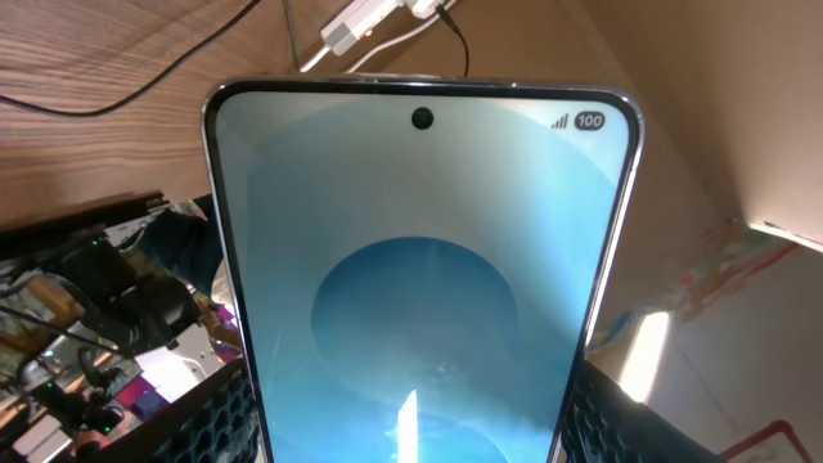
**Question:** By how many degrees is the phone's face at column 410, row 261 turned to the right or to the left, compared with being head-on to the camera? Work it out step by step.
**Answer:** Normal (right, down, forward): [0.00, 0.40, -0.92]
Result: 0°

